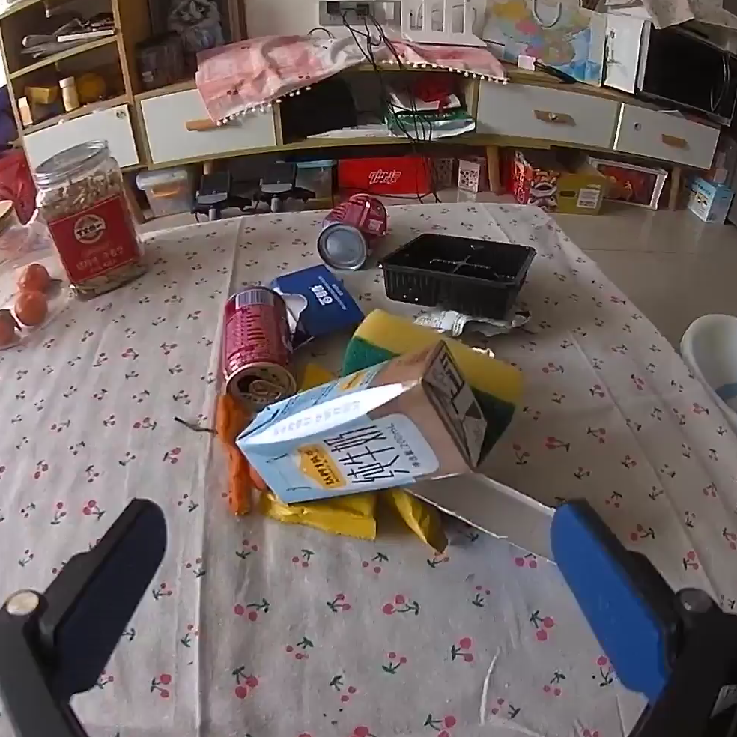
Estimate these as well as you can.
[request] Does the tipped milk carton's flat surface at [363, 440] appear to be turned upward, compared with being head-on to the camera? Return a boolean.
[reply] false
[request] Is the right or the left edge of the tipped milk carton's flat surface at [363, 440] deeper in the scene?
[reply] left
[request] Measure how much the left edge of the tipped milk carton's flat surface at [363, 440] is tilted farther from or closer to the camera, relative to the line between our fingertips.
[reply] 22 degrees farther
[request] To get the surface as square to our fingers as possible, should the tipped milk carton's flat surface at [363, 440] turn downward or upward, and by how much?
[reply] turn it 21 degrees up
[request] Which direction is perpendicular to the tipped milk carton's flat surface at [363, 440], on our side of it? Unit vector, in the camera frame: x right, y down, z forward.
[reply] (-0.35, 0.54, -0.76)
